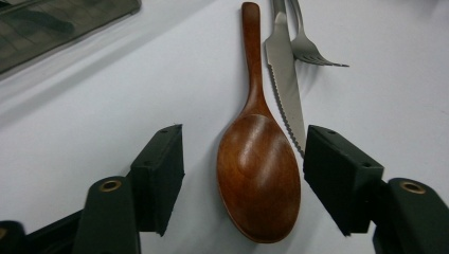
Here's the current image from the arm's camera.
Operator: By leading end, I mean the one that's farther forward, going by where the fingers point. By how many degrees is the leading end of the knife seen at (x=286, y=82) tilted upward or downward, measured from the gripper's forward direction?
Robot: Upward by 43°.
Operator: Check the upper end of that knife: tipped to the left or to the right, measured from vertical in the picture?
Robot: To the left.
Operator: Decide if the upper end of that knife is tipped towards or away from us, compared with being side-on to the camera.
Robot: Away from us.
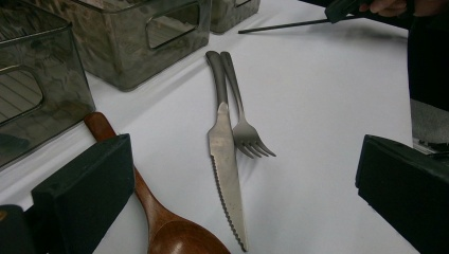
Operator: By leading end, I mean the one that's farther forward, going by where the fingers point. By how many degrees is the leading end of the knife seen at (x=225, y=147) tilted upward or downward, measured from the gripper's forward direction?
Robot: Upward by 30°.
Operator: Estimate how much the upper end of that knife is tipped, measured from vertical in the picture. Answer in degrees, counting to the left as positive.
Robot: 6
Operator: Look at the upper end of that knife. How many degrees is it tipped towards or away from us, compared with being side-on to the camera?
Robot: Away from us by 46°.
